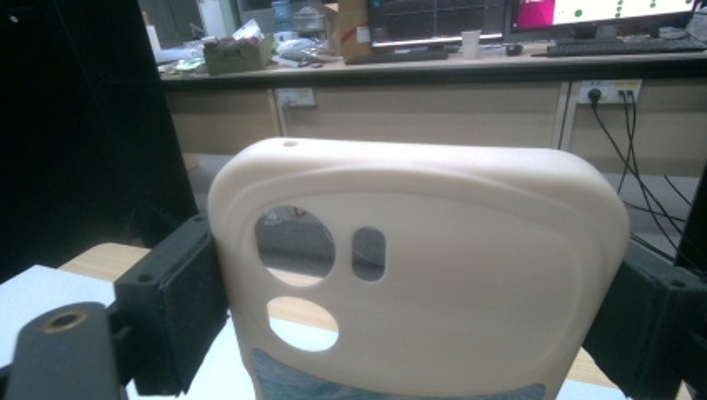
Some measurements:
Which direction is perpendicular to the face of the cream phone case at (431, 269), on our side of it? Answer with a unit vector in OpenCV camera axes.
[-0.16, 0.34, -0.93]
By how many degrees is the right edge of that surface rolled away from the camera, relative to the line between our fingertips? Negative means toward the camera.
-10
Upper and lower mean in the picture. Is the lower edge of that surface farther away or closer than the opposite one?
Farther away.
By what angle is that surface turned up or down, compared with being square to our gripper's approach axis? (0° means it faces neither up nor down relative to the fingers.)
2° down.
